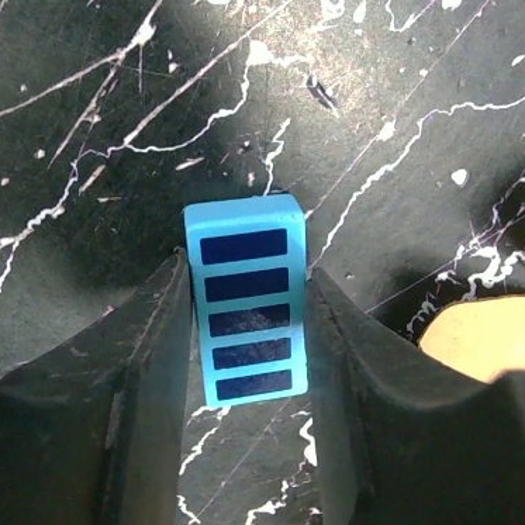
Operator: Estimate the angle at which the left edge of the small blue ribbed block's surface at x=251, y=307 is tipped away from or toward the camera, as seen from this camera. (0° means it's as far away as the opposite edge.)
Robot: Toward the camera by 10°
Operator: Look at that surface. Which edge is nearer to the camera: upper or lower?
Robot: The upper edge
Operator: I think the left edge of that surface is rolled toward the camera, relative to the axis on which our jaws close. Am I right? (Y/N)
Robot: Y
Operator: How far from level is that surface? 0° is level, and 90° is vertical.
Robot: 5°
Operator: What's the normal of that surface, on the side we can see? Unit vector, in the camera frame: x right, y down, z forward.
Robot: [0.18, 0.41, -0.89]
